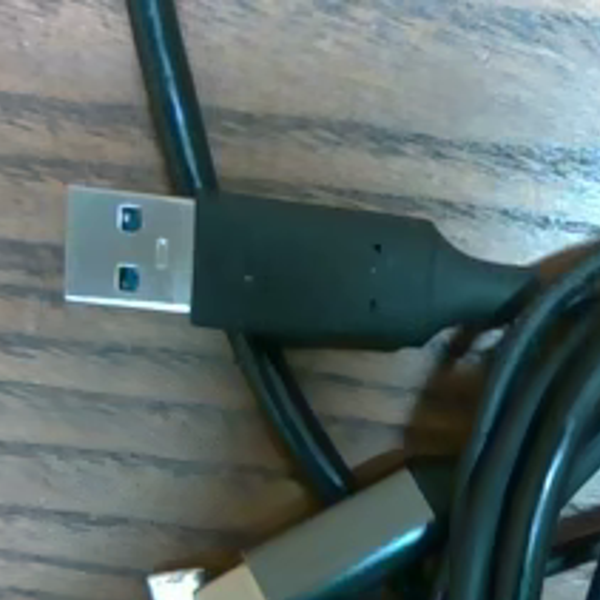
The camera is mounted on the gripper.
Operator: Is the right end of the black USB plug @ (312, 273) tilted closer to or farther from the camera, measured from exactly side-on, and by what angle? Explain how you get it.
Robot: Ends: right (528, 298); left (66, 246)
Axis, left to right (right, down, forward): [0.99, 0.08, -0.08]
Result: 4° closer to the camera.
